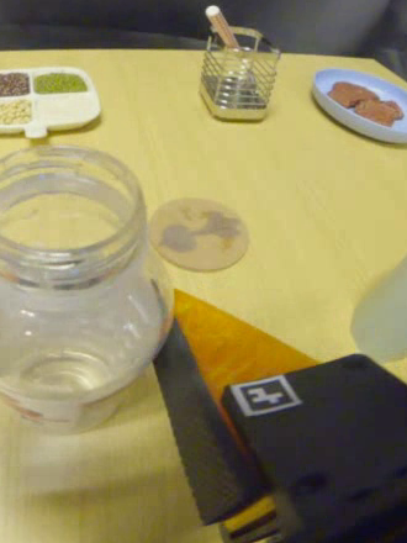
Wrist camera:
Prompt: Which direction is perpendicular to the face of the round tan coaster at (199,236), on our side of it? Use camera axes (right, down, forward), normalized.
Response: x=0.30, y=-0.44, z=-0.85

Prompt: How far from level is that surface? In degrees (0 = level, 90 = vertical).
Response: 5 degrees

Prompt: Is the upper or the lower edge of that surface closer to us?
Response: the lower edge

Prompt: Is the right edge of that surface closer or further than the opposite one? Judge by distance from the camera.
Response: further

